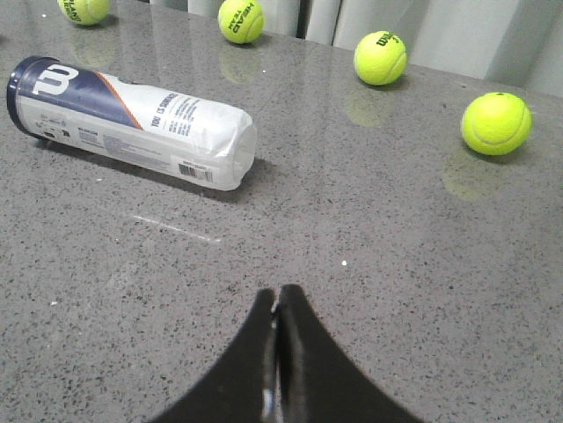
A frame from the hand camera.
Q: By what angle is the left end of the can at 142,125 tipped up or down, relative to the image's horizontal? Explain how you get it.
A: Ends: left 7,83; right 253,161
Result: 18° up.
